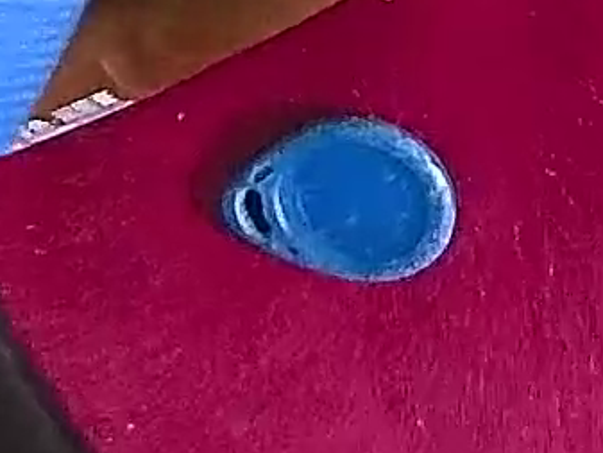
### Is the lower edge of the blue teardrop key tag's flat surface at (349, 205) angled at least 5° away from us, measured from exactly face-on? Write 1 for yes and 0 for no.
1

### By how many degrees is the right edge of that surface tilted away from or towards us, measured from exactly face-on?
10° towards

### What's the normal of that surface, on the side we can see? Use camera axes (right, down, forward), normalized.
x=-0.21, y=0.42, z=-0.88

